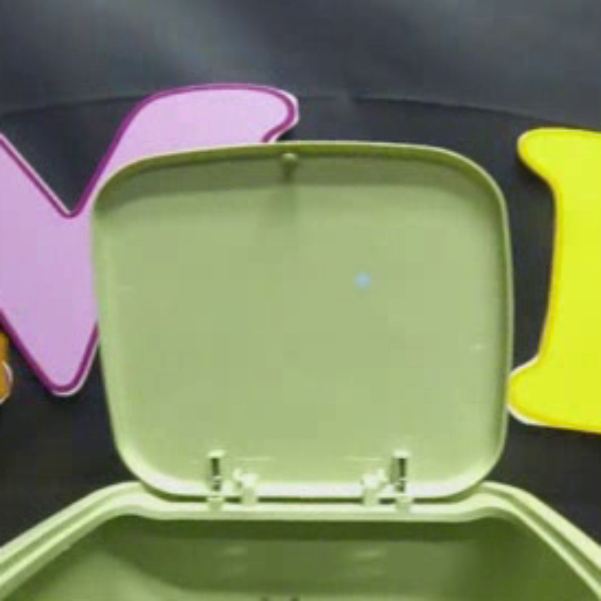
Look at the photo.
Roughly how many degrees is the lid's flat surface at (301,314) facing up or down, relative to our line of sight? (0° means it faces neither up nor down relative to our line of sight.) 0°.
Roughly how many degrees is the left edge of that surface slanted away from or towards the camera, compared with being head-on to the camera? Away by 4°.
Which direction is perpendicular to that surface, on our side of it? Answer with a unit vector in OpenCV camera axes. [-0.07, -0.03, -1.00]
